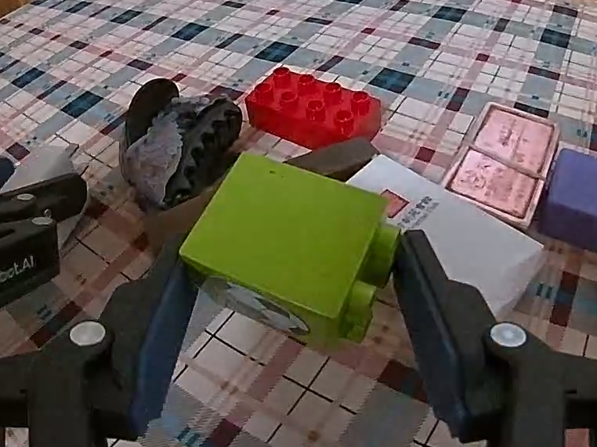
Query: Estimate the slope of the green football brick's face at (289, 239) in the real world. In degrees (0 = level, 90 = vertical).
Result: 16 degrees
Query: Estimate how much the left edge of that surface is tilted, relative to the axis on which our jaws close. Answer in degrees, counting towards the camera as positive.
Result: -7
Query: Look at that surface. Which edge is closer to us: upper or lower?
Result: lower
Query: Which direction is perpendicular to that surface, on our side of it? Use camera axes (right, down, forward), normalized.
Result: (-0.11, -0.42, -0.90)
